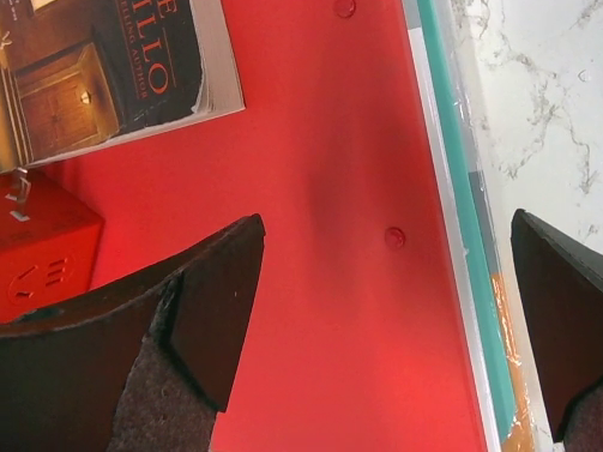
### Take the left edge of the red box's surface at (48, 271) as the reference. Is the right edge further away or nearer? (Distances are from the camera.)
Further away

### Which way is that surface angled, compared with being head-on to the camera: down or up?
Down

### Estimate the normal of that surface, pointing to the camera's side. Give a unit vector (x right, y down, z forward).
[0.79, 0.51, -0.34]

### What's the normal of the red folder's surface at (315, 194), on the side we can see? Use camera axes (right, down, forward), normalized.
[-0.56, 0.29, -0.78]

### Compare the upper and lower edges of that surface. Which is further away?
Lower

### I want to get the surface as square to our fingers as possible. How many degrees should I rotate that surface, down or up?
Turn it down by 39°

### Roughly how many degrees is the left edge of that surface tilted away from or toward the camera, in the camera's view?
Away by 34°

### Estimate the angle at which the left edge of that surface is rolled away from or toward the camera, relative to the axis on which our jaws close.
Away by 24°

